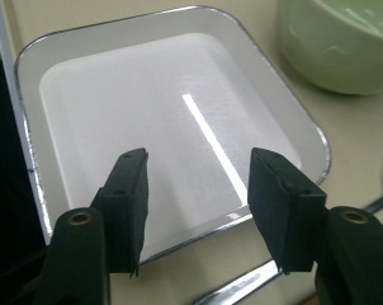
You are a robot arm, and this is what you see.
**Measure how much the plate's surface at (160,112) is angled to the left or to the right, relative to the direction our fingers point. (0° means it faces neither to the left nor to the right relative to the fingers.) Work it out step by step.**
Normal (right, down, forward): x=0.13, y=-0.46, z=-0.88
Fingers: x=-0.06, y=-0.31, z=0.95
Result: right by 5 degrees

